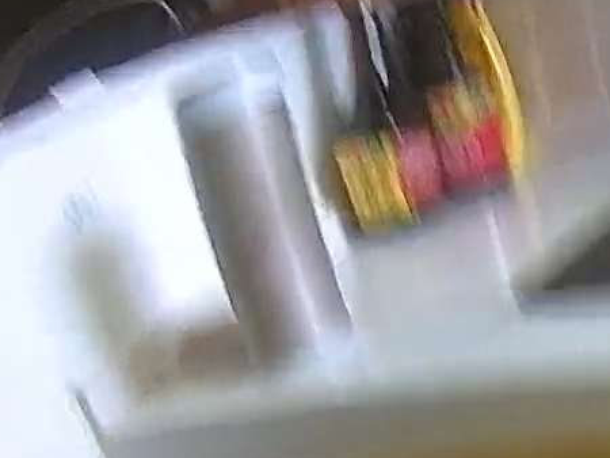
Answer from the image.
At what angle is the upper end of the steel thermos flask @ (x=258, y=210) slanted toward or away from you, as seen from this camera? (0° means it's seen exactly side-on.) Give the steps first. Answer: Ends: upper (x=219, y=62); lower (x=308, y=356)
Axis, lower to upper (right, down, forward): (-0.35, -0.93, -0.16)
Result: toward me by 7°
